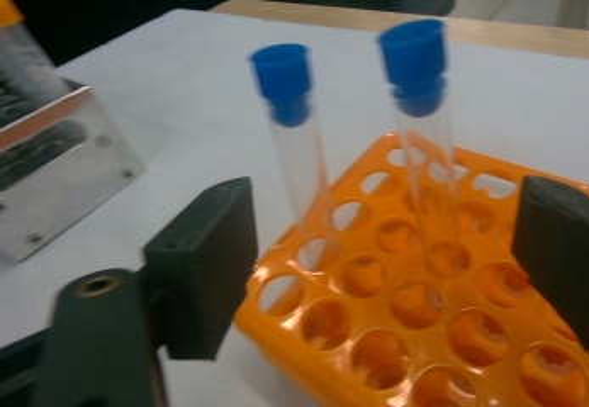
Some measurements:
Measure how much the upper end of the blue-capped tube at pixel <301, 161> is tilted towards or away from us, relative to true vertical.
4 degrees away from us

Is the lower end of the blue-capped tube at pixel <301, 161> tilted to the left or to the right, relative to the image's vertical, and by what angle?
13 degrees to the right

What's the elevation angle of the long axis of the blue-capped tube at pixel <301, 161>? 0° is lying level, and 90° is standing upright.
83 degrees

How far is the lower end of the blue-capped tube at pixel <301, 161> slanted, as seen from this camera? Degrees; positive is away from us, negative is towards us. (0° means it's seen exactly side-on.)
37

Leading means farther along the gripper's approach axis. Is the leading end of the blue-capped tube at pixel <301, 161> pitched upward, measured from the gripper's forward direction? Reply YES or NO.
NO

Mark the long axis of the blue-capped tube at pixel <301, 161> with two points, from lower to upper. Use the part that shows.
<325, 269> and <276, 45>

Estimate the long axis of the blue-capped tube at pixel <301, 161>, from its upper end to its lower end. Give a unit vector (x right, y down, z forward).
[0.19, 0.75, 0.64]

